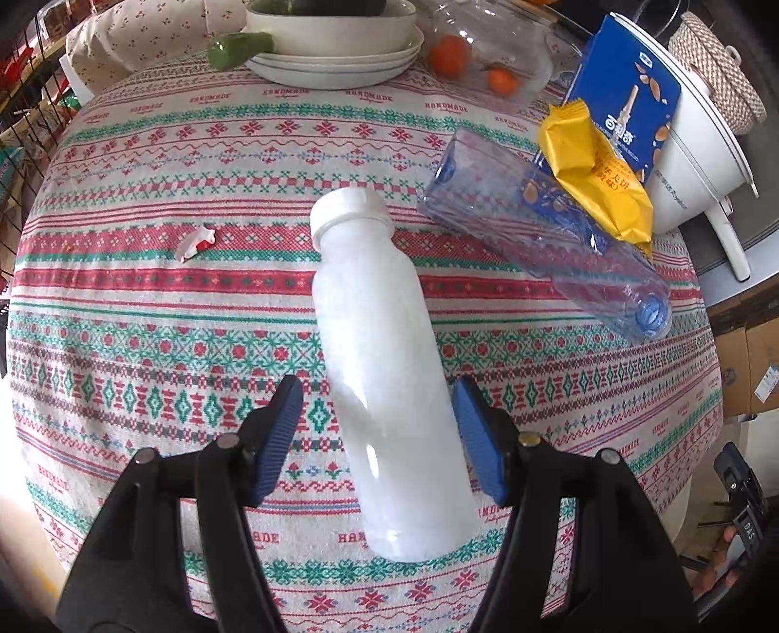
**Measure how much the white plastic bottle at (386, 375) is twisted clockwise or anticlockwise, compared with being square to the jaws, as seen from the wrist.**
anticlockwise by 16 degrees

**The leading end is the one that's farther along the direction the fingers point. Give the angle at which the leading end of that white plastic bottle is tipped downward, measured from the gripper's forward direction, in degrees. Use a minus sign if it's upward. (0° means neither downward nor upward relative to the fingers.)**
-55

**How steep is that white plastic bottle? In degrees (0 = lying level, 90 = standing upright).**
5 degrees

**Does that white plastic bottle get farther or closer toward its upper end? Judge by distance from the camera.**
farther

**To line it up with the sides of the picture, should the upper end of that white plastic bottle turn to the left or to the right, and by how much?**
turn it right by 14 degrees

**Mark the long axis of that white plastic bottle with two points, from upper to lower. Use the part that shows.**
(341, 188) and (433, 559)

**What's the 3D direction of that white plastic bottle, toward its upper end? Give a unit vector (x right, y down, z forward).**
(-0.24, -0.93, 0.28)

